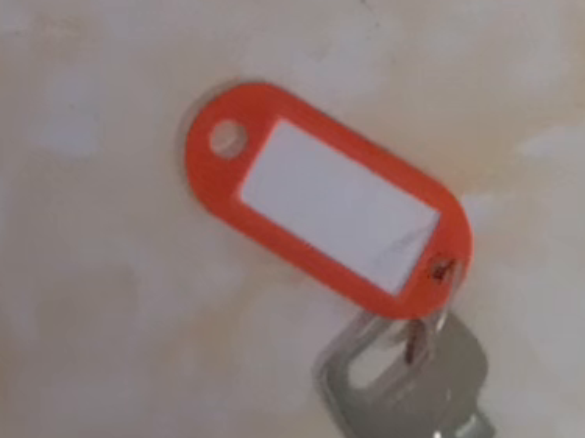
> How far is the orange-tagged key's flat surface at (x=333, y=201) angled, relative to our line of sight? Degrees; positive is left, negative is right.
5
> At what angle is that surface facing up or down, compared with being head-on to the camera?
6° up.
